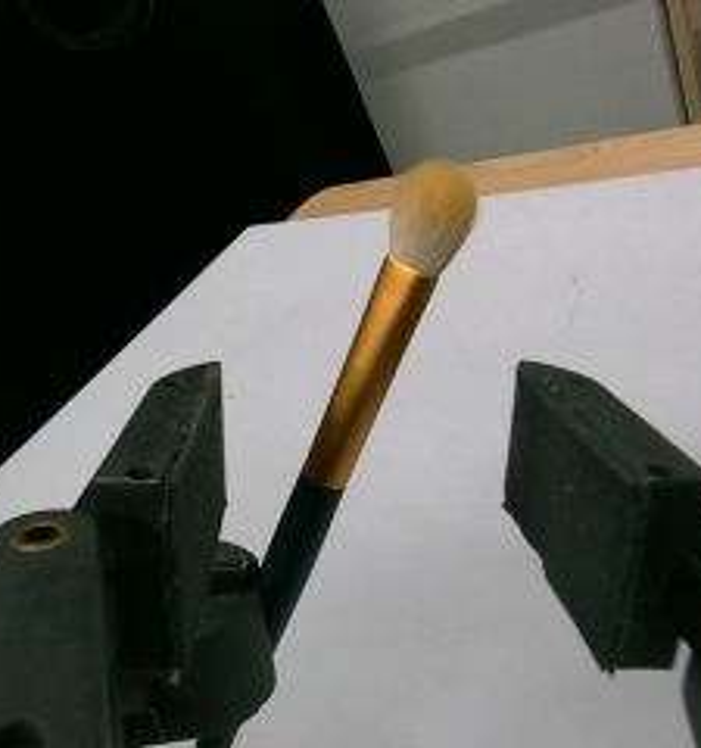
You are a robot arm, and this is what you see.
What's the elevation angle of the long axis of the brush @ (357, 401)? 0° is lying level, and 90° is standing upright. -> 41°
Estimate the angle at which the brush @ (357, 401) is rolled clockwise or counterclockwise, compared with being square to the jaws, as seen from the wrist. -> CW by 19°
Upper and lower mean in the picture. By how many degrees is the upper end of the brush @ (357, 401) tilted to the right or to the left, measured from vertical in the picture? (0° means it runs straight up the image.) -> right by 23°
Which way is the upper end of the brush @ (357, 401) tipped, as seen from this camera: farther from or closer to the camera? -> closer
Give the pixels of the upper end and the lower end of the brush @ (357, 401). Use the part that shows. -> (458, 165) and (255, 639)
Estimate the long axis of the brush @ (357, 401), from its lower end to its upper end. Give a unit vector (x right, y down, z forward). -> x=0.36, y=-0.87, z=-0.35
